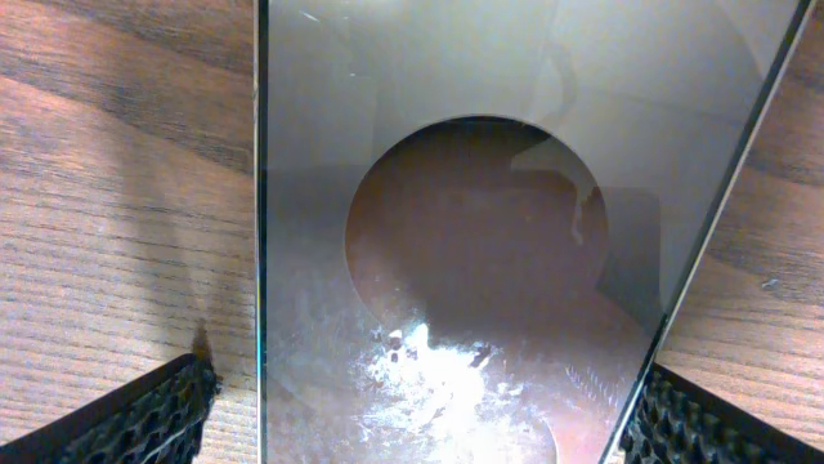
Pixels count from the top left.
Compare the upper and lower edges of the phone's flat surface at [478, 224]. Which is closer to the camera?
upper
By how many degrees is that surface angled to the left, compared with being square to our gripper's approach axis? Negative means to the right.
1
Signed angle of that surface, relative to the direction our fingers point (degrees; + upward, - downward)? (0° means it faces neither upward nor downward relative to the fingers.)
5
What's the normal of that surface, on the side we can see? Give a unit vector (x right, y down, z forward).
[-0.02, 0.37, -0.93]
